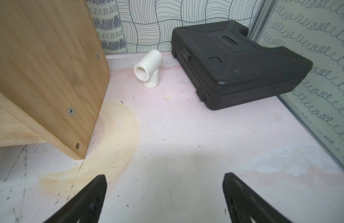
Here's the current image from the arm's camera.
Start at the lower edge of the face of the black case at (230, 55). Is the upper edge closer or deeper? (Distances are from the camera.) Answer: deeper
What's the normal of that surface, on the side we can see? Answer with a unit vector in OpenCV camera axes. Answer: x=0.04, y=-0.64, z=-0.77
